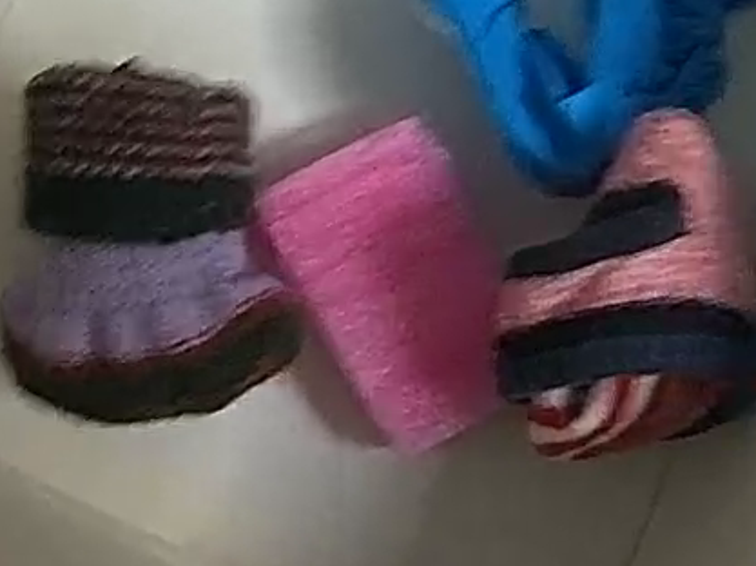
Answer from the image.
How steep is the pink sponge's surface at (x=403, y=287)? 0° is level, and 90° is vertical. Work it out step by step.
Normal (right, down, forward): [0.09, 0.03, -1.00]
Up: [0.05, 0.01, -1.00]
Result: 3°
